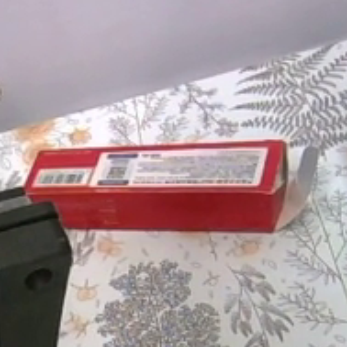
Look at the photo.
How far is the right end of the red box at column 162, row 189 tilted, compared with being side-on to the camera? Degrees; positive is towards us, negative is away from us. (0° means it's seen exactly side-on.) 16
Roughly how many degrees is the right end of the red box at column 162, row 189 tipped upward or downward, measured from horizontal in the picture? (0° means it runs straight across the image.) upward by 3°
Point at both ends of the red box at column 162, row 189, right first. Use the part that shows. column 312, row 182 and column 26, row 195
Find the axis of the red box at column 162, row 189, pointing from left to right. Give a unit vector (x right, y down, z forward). (0.97, -0.01, -0.25)
